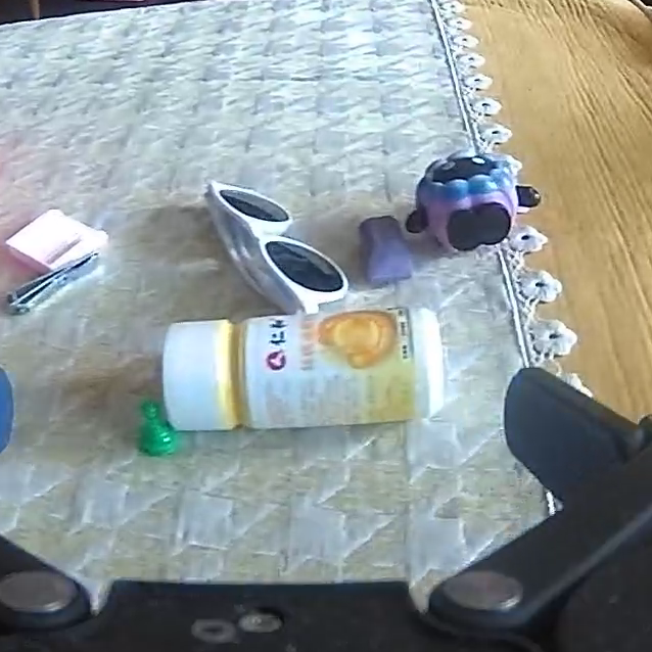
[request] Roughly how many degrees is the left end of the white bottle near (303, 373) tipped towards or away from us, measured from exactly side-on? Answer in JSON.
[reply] {"direction": "away", "degrees": 5}
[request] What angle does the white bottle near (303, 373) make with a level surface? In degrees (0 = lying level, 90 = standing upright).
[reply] 2°
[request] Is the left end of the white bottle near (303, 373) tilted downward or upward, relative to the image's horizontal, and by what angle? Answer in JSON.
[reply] {"direction": "down", "degrees": 4}
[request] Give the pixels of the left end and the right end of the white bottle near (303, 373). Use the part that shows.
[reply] (163, 381) and (443, 361)
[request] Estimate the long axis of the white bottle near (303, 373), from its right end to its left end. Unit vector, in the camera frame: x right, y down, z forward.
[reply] (-1.00, 0.08, 0.06)
